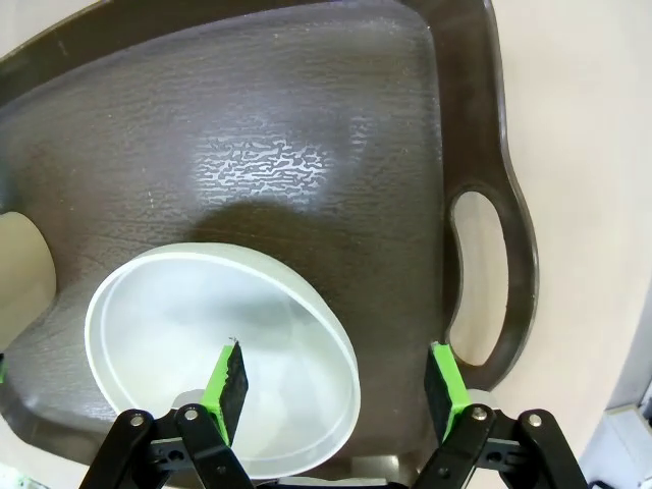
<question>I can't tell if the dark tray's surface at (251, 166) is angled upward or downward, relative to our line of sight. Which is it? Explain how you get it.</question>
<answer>Normal (right, down, forward): (-0.05, 0.35, -0.94)
Result: down</answer>
